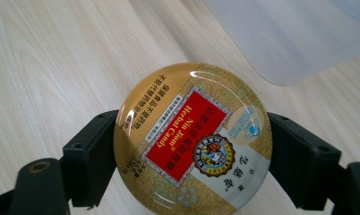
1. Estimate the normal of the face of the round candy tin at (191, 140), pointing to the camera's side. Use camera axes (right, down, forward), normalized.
(0.05, -0.13, -0.99)
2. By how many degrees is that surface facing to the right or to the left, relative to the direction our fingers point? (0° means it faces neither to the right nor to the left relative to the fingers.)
Left by 1°.
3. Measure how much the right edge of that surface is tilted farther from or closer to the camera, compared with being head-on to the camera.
Farther by 6°.
